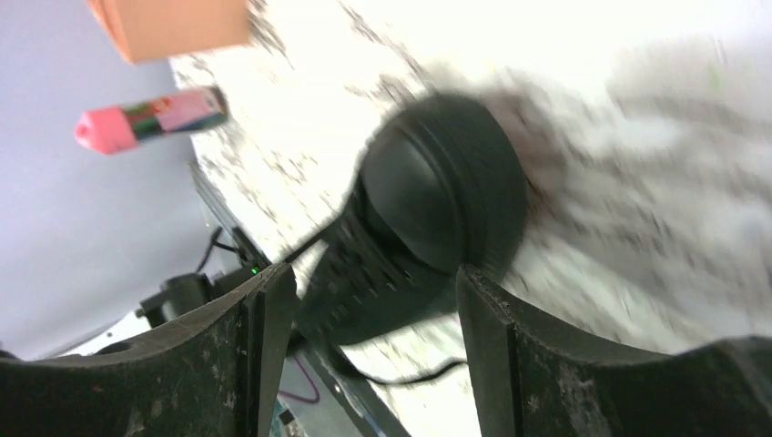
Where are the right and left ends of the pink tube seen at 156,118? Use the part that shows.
226,101 and 75,138
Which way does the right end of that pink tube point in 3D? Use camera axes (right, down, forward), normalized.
x=0.77, y=-0.38, z=0.51
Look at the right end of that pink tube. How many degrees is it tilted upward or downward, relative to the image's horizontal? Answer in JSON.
{"direction": "up", "degrees": 14}
